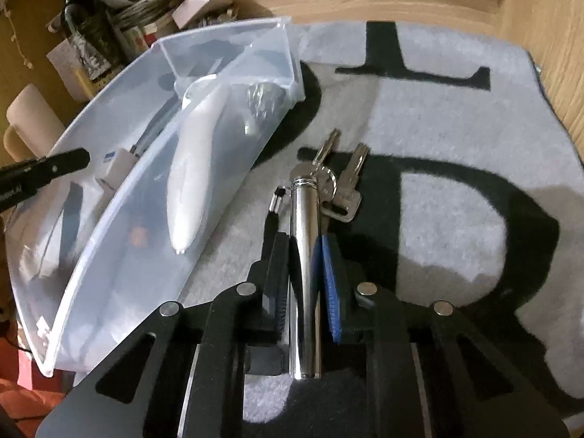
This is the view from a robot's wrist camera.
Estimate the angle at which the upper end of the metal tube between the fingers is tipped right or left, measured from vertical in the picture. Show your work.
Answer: Ends: upper <305, 176>; lower <304, 379>
Result: 0 degrees
